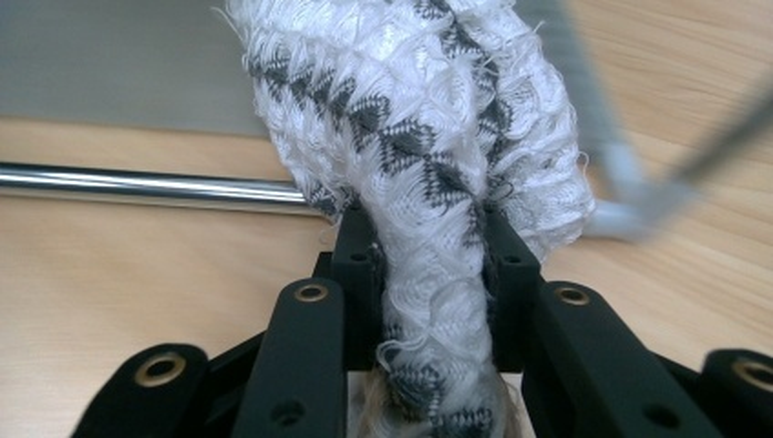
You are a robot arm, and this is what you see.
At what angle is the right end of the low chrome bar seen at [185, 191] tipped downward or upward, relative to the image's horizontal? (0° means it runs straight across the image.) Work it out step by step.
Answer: Ends: right [319, 201]; left [0, 177]
Result: 4 degrees down
